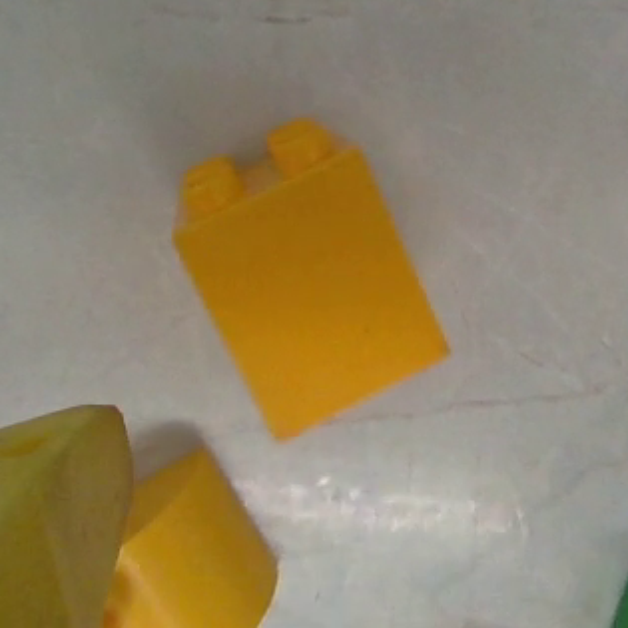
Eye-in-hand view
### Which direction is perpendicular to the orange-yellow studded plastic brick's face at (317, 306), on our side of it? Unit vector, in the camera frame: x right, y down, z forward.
(0.10, 0.33, -0.94)

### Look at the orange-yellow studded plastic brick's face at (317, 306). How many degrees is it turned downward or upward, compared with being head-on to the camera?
19 degrees down

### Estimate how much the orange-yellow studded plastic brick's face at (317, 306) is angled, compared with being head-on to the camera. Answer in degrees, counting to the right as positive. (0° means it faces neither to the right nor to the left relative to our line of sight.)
6

